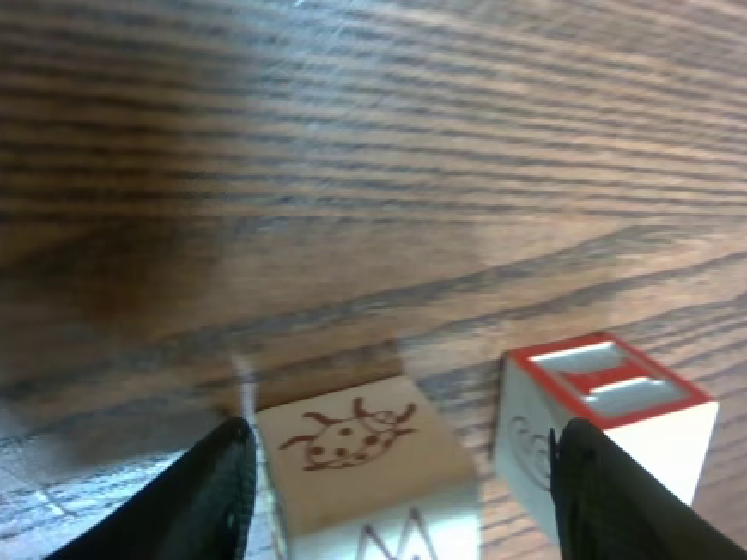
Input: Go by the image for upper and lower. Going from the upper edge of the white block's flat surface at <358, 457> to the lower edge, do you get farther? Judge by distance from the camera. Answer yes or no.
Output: No.
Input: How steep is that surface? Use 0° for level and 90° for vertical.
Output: 89 deg.
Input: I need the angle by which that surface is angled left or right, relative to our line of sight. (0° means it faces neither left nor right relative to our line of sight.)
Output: Left by 8 deg.
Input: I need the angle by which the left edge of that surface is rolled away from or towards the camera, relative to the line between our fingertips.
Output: Away by 4 deg.
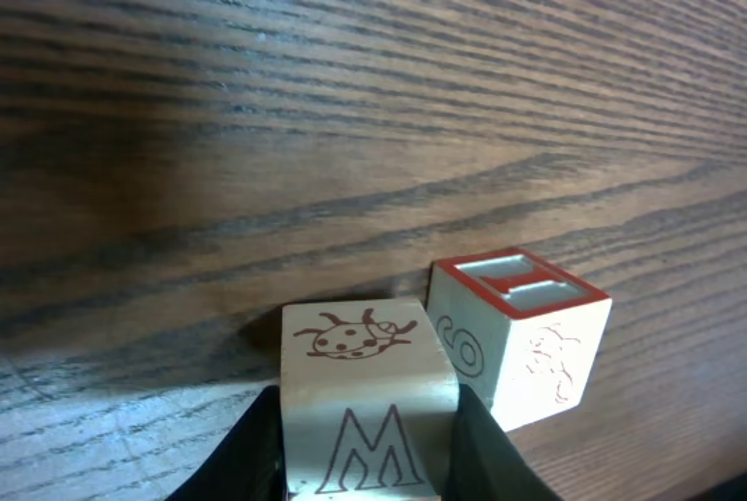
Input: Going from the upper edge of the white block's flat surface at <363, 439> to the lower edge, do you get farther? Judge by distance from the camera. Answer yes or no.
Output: Yes.
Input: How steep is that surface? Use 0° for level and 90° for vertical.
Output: 20 deg.
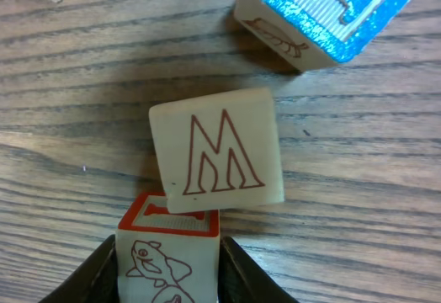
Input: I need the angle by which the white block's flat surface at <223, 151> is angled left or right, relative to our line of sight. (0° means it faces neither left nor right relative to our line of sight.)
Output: 0 deg.
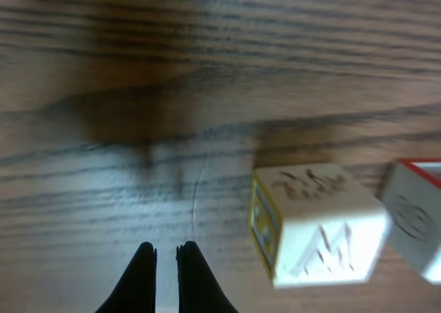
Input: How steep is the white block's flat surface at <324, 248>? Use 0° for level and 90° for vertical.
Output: 4 deg.
